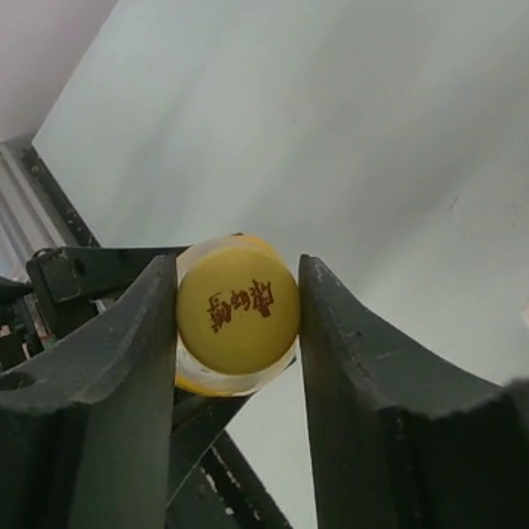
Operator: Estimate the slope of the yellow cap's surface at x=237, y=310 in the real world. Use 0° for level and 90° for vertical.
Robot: 41°
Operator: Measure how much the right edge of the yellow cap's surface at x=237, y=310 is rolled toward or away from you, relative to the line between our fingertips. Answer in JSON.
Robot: {"direction": "away", "degrees": 5}
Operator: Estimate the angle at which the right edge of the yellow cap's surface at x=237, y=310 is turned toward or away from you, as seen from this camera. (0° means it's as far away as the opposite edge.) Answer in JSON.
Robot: {"direction": "away", "degrees": 4}
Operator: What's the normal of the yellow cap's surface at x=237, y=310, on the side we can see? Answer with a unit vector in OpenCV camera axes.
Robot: [0.10, -0.16, -0.98]
